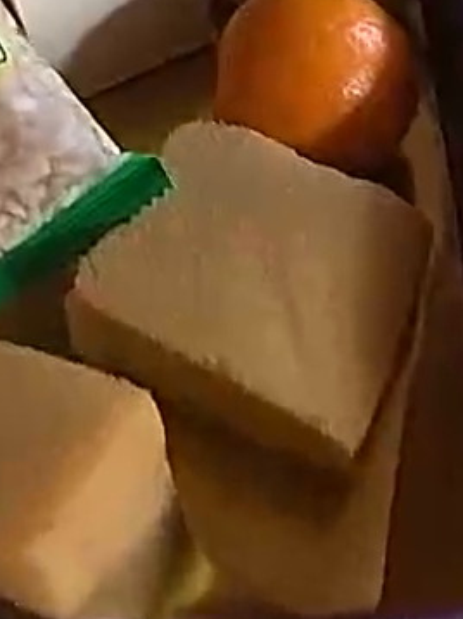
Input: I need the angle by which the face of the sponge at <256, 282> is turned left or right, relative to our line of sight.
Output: left by 2 deg
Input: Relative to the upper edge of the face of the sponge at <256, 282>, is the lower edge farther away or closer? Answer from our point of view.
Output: closer
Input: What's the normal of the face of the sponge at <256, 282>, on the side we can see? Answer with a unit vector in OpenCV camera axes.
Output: (-0.04, -0.47, -0.88)
